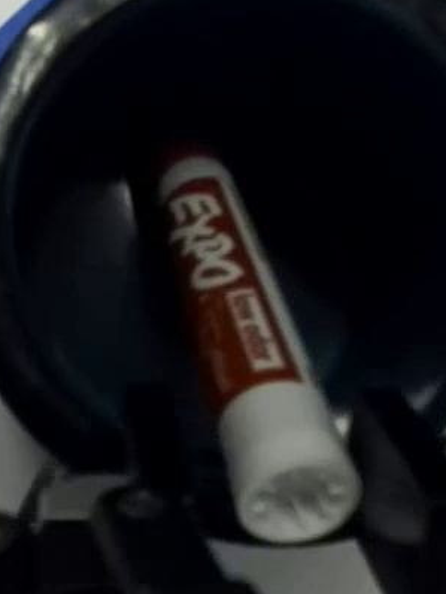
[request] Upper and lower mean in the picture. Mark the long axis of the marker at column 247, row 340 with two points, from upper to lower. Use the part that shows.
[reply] column 181, row 145 and column 314, row 538
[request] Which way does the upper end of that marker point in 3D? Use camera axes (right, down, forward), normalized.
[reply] x=-0.20, y=-0.61, z=0.76
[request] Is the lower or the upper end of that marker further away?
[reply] the upper end
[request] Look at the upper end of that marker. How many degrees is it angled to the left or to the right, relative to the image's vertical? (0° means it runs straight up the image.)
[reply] to the left by 19 degrees
